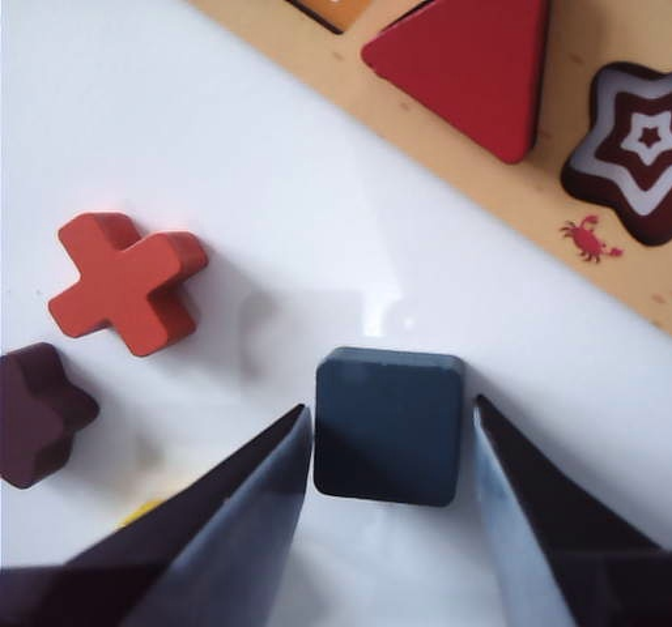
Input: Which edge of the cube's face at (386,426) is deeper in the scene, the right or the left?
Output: The left edge.
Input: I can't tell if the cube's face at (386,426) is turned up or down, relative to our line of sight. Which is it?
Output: Down.
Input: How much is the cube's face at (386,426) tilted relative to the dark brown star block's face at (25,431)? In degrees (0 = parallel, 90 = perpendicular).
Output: 2°.
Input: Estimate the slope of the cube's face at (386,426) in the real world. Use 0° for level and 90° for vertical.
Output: 6°.
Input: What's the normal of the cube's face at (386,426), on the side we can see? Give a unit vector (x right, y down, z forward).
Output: [-0.25, 0.16, -0.96]
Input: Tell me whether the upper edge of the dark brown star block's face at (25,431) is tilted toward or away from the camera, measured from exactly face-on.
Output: Toward the camera.
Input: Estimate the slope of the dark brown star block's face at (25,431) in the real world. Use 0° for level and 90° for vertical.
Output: 6°.
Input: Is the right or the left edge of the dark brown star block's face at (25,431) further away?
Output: The left edge.
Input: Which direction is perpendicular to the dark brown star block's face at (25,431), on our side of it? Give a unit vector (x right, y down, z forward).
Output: [-0.21, 0.16, -0.96]
